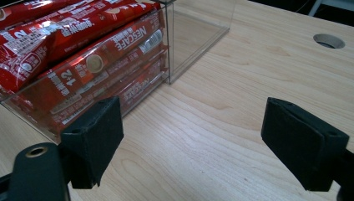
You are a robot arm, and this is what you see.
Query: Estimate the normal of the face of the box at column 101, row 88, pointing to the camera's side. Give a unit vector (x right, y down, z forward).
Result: x=0.79, y=0.46, z=-0.41
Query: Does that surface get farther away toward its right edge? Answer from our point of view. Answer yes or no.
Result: Yes.
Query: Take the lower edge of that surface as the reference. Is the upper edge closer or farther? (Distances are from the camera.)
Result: Closer.
